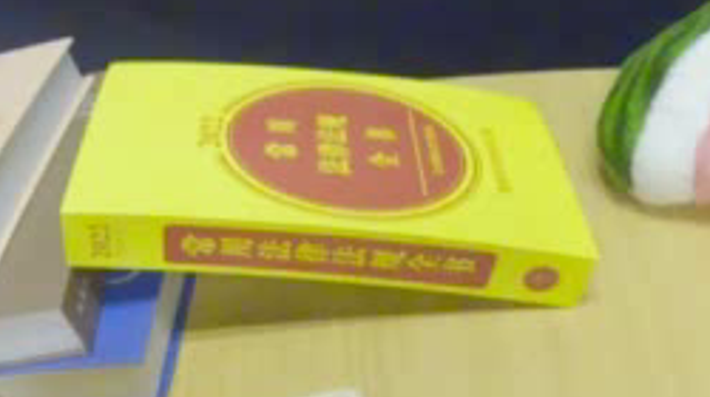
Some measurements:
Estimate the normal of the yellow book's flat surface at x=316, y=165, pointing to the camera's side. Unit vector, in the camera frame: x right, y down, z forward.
(0.14, -0.77, -0.62)

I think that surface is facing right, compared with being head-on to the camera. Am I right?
yes

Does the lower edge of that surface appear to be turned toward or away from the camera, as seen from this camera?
toward the camera

